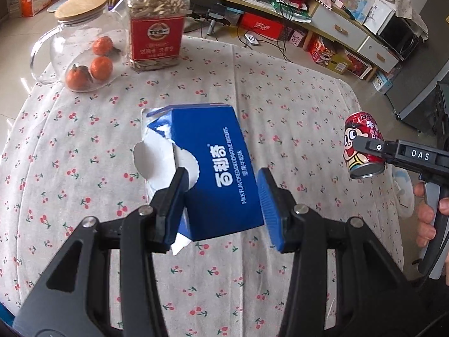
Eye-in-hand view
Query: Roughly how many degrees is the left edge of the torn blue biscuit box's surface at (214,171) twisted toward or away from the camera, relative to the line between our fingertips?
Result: 11° toward.
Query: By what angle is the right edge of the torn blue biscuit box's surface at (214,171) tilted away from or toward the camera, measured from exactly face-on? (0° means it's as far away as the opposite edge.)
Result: 10° away.
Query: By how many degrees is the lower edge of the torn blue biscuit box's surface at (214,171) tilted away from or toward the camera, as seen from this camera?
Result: 14° toward.
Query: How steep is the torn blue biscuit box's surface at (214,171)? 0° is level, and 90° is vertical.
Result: 7°.
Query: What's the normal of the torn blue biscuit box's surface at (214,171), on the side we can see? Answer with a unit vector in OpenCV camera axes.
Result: (0.21, -0.26, -0.94)
